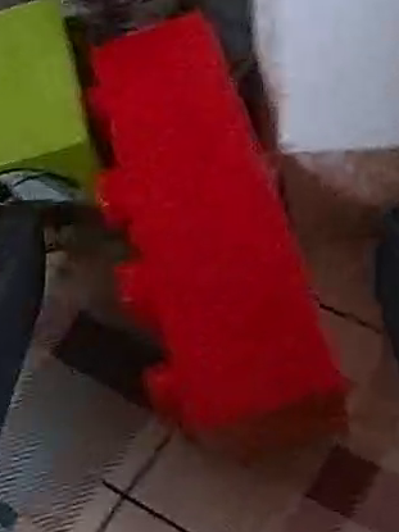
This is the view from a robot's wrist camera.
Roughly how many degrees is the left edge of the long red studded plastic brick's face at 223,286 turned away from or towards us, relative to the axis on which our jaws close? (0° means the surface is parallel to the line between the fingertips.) 7 degrees away from us
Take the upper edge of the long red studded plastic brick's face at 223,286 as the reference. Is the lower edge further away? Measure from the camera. Nope
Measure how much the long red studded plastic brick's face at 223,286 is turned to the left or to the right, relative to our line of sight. 6 degrees to the left
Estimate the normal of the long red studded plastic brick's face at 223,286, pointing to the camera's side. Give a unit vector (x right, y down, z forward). (-0.13, -0.38, -0.92)
